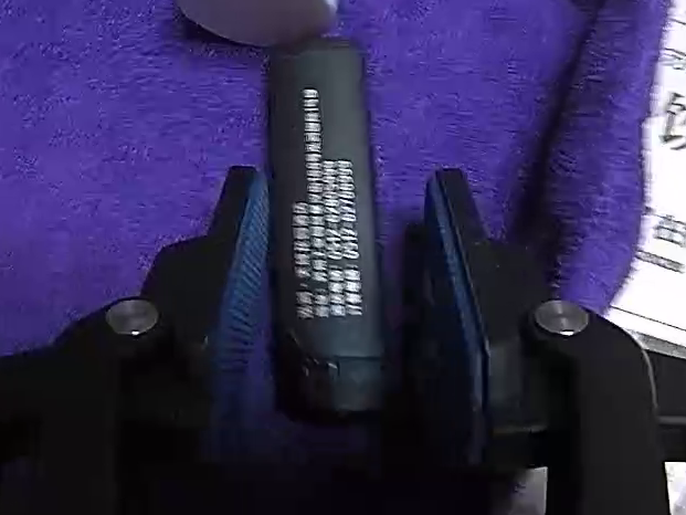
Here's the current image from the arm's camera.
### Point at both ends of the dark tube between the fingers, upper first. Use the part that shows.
(311, 38) and (339, 421)

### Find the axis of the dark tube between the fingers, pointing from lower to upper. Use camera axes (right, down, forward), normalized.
(-0.08, -0.97, 0.22)

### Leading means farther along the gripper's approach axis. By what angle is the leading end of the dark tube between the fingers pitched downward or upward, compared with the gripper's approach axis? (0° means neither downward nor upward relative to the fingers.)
42° upward

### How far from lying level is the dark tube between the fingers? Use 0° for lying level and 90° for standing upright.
0°

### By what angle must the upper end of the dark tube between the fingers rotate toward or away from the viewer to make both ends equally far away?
Turn it 16° toward the viewer

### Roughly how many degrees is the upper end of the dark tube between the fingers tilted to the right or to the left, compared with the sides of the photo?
4° to the left

